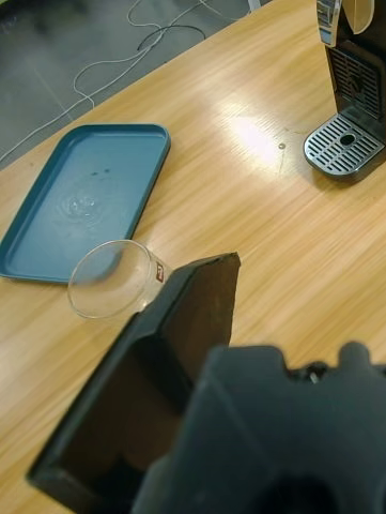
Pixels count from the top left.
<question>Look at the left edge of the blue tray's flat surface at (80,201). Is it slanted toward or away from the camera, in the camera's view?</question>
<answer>Away.</answer>
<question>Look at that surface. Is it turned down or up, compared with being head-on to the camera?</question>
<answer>Up.</answer>
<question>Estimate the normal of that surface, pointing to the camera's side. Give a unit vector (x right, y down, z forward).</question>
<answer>[-0.46, -0.44, -0.77]</answer>
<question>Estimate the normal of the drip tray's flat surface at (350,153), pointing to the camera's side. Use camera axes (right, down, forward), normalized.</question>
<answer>[-0.46, -0.43, -0.77]</answer>
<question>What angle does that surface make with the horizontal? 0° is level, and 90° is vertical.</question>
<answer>0 degrees.</answer>
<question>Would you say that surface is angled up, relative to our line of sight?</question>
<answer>Yep.</answer>
